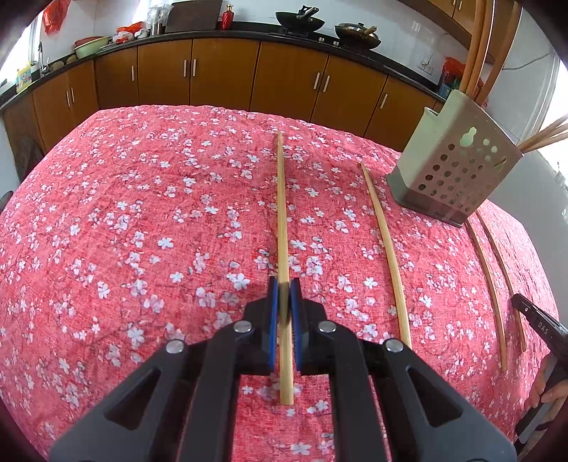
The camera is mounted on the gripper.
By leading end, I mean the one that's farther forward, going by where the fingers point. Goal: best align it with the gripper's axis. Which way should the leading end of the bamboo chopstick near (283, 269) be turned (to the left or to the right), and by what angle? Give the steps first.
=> Ends: upper (279, 131); lower (287, 405)
Axis, lower to upper (right, down, forward): x=-0.03, y=-0.77, z=0.64
Fingers: x=-0.01, y=-0.26, z=0.97
Result: turn it right by 1°
